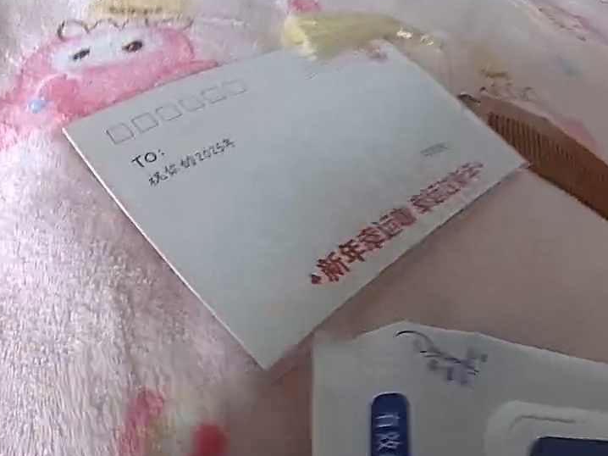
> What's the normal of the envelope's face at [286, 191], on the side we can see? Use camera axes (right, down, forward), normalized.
(0.32, -0.59, -0.75)
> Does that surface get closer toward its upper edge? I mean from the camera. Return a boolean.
false
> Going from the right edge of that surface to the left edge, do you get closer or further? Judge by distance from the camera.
closer
